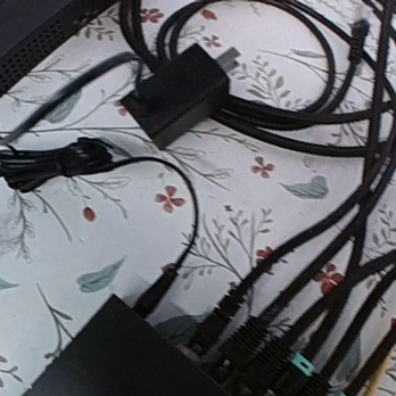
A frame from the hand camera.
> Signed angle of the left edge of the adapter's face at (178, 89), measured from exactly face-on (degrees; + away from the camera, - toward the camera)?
4
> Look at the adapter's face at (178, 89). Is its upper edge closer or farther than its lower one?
farther
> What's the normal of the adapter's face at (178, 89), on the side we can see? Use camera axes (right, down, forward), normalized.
[-0.02, -0.08, -1.00]
